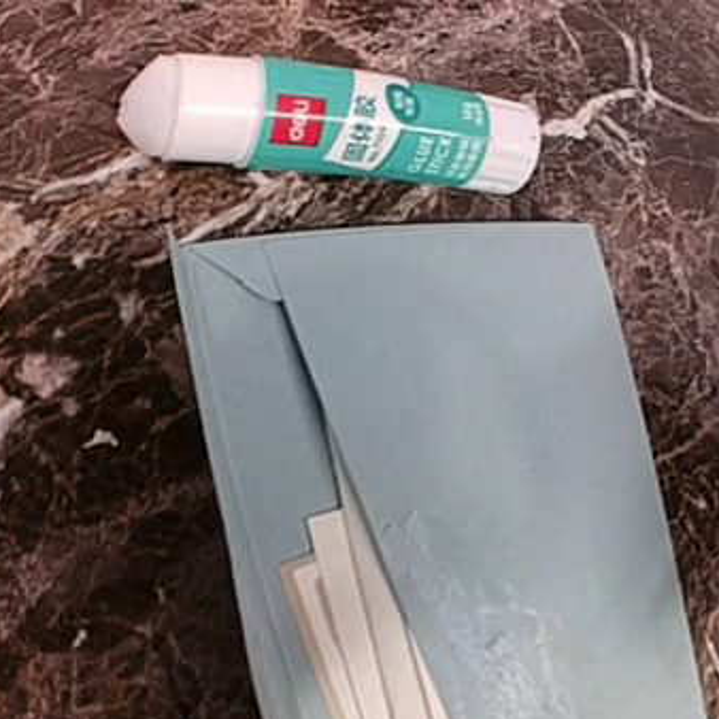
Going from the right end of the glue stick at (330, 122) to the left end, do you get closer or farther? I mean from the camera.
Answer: Closer.
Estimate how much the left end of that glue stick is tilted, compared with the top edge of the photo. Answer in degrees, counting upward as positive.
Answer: 8
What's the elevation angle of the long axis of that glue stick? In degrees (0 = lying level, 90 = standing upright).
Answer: 0°.
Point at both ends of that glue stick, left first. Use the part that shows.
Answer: (119, 103) and (536, 159)
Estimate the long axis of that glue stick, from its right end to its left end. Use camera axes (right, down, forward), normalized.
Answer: [-0.91, 0.00, -0.42]
